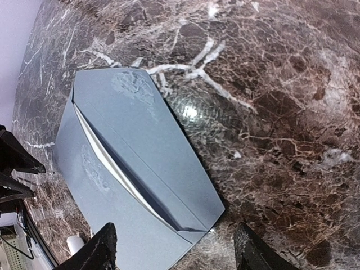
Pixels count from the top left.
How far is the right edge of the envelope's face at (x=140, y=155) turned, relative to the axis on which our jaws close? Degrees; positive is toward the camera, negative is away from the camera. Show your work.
Normal (right, down, forward): (-0.51, -0.07, -0.86)
Line between the fingertips: (1.00, -0.01, 0.02)
Result: 32
